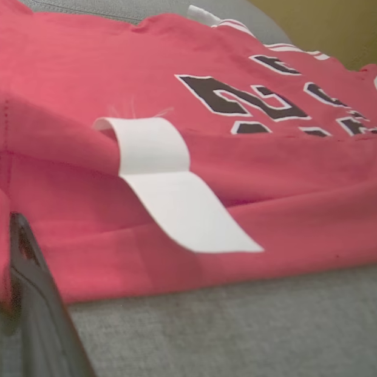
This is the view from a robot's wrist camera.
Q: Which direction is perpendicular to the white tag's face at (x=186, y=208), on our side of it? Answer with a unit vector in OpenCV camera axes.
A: (0.40, -0.69, -0.60)
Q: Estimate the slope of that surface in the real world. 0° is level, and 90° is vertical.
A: 9°
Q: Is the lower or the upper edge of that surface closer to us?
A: the lower edge
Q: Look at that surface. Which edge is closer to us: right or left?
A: the left edge
